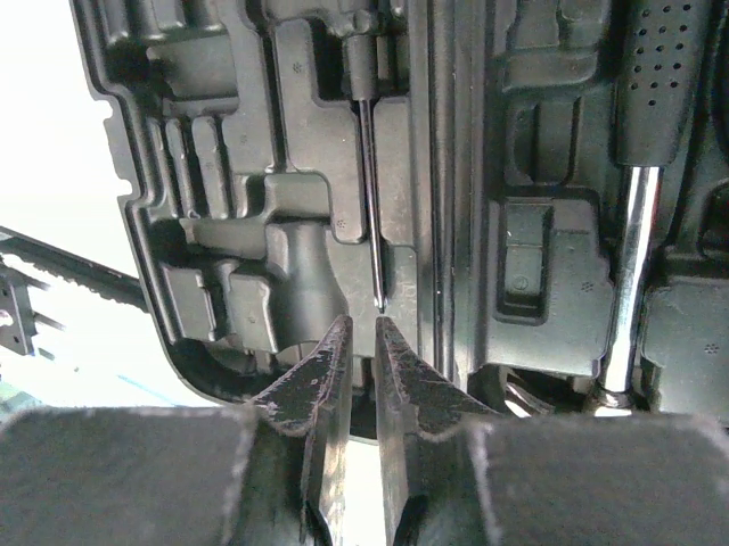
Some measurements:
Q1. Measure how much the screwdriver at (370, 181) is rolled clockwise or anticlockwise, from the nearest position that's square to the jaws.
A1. anticlockwise by 6°

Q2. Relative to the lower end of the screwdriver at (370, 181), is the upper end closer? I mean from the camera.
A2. yes

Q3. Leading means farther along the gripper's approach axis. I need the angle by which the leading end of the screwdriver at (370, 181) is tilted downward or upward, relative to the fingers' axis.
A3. up by 62°

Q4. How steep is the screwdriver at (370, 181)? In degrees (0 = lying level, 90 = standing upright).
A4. 3°

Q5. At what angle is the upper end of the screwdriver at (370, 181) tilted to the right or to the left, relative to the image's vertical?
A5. left by 5°

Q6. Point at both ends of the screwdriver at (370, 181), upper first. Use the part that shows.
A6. (358, 34) and (381, 313)

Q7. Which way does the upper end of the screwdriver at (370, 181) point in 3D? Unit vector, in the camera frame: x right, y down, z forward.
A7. (-0.09, -0.92, -0.39)

